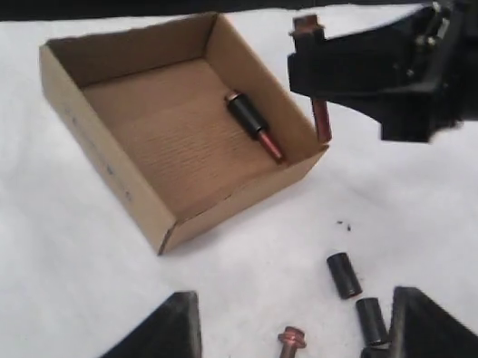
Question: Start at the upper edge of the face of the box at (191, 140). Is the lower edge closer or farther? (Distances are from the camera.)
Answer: Closer

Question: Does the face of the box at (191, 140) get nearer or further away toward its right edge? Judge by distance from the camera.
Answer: Further away

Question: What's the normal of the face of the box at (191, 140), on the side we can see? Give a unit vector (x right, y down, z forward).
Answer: (0.30, -0.51, -0.80)

